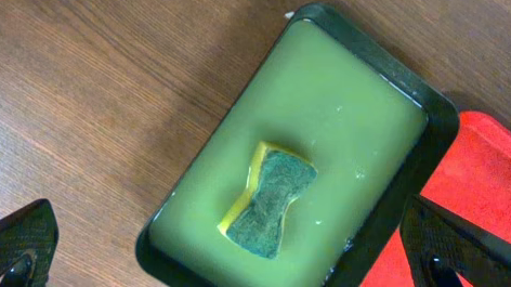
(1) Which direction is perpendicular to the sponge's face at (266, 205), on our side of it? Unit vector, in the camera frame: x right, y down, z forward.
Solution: (-0.07, 0.02, -1.00)
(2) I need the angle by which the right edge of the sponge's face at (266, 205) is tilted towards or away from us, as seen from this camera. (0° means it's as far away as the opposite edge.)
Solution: towards by 3°
